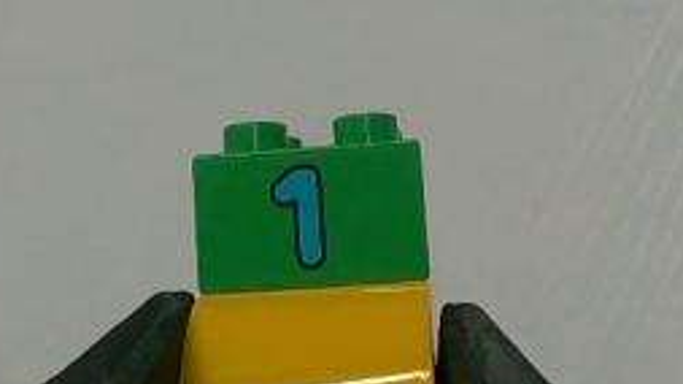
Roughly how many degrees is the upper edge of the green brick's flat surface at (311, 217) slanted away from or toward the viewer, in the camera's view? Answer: Away by 8 deg.
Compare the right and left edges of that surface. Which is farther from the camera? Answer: Left.
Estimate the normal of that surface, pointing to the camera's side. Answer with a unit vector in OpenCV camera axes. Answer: (-0.14, -0.16, -0.98)
